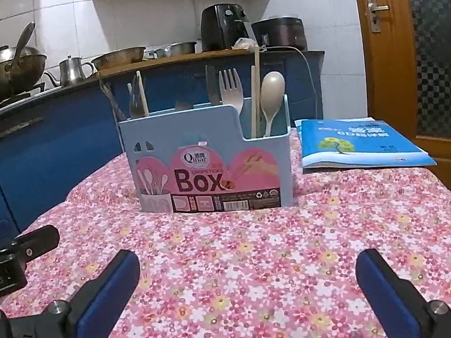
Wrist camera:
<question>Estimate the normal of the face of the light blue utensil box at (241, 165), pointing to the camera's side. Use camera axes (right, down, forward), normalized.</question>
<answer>x=-0.13, y=0.34, z=-0.93</answer>
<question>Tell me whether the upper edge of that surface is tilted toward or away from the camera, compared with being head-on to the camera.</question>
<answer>toward</answer>
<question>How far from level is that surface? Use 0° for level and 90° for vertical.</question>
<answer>87 degrees</answer>
